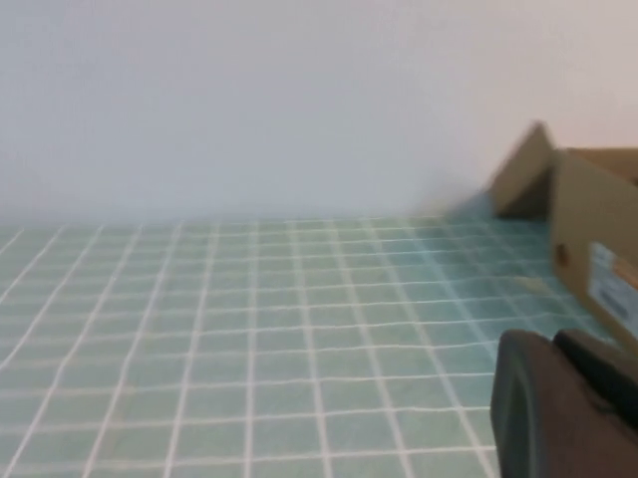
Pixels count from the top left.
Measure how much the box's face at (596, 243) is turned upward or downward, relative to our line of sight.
6° down

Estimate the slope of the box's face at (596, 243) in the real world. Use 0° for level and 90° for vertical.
89°

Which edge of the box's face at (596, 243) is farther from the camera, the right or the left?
Left

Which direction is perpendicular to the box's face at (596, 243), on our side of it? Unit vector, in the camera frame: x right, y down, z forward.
x=-1.00, y=0.04, z=-0.03

